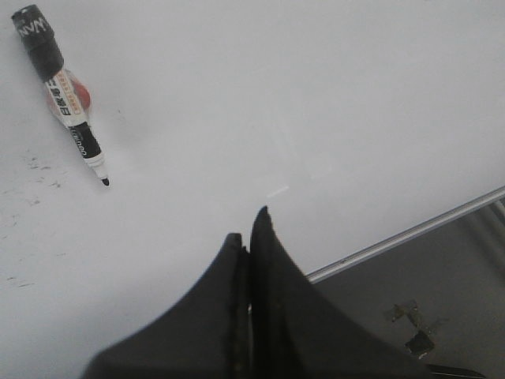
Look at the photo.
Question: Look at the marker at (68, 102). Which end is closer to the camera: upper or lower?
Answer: upper

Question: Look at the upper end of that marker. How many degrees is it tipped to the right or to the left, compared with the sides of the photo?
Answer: 25° left

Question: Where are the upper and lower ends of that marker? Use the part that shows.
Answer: (24, 7) and (107, 185)

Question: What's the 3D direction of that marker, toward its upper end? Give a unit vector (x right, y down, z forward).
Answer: x=-0.18, y=-0.81, z=-0.56

